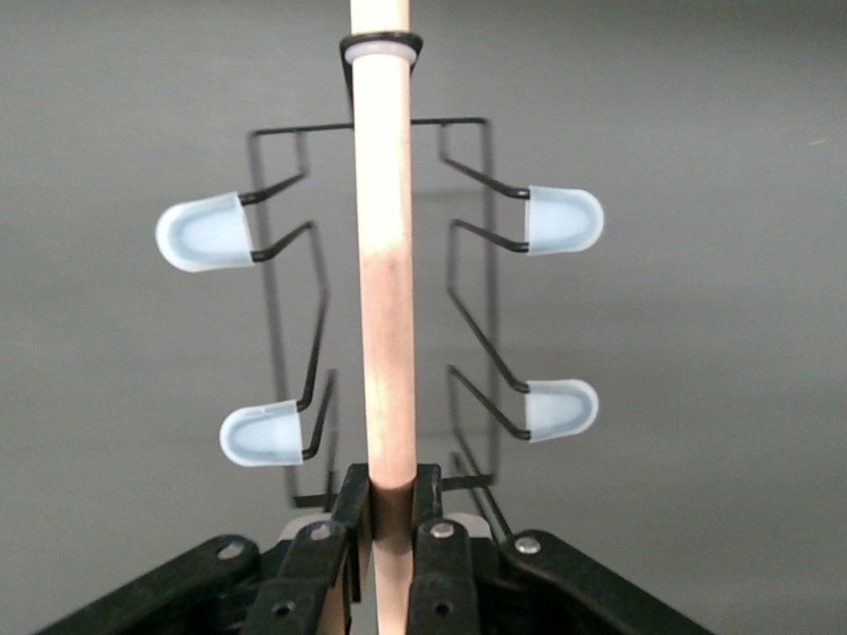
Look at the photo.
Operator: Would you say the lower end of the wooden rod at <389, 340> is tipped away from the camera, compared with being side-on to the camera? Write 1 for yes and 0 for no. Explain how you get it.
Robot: Ends: lower <395, 634>; upper <384, 55>
Axis, upper to lower (right, down, forward): x=0.01, y=0.98, z=0.19
Result: 1
